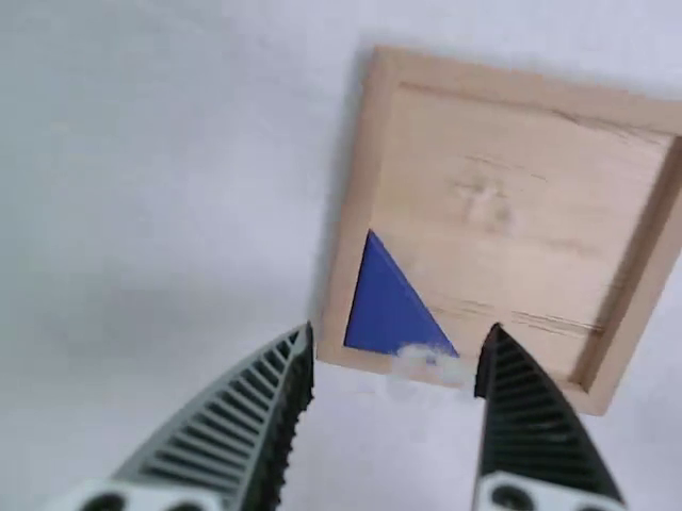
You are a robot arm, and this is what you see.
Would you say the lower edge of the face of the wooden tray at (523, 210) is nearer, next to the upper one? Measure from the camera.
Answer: Nope
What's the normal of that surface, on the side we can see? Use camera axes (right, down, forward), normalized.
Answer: (-0.04, 0.35, -0.94)
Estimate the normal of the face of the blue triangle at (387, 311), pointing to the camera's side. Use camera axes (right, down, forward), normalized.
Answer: (-0.04, 0.33, -0.94)
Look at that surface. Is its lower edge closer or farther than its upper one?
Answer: Farther
